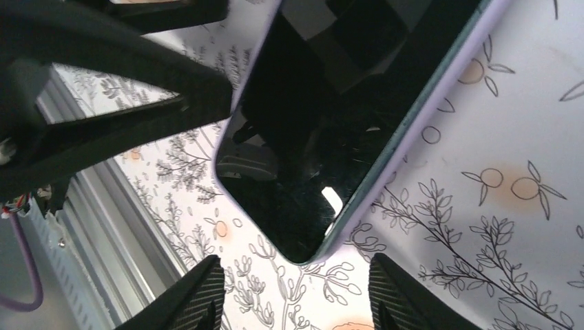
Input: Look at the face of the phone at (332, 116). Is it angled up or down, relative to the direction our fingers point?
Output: up
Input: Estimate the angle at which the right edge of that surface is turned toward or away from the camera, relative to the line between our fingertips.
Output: toward by 32 degrees
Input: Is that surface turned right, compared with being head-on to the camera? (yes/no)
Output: no
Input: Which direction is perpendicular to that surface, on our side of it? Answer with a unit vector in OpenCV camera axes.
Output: x=-0.56, y=0.06, z=-0.83
